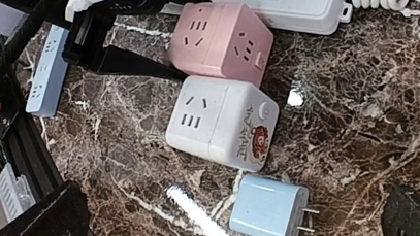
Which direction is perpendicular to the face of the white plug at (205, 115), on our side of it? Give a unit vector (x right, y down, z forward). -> [-0.55, -0.29, -0.78]
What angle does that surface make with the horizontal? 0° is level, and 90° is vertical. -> 1 deg
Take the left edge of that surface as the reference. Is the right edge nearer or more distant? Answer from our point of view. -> nearer
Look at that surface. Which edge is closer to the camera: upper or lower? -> the lower edge
